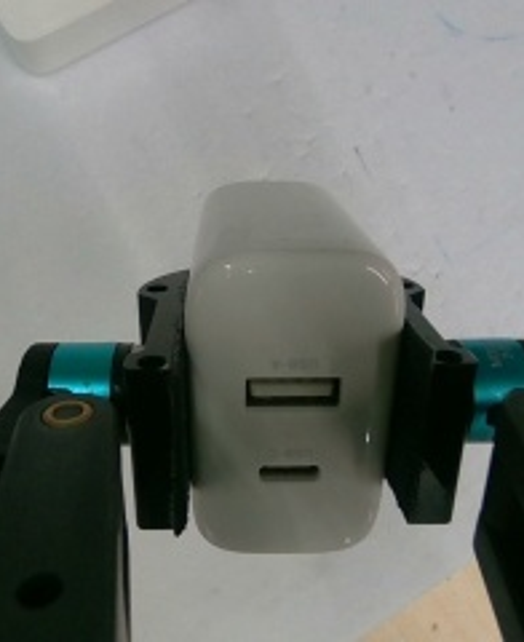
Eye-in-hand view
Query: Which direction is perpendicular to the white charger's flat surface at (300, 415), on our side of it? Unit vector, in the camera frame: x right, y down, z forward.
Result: (0.08, 0.32, -0.94)
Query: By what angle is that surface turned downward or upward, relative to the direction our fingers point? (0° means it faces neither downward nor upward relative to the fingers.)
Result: down by 1°
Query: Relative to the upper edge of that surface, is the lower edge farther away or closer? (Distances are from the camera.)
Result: farther away
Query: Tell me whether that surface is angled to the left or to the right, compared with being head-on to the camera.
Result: right
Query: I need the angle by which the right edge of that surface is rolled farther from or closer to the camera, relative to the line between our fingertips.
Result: 0°
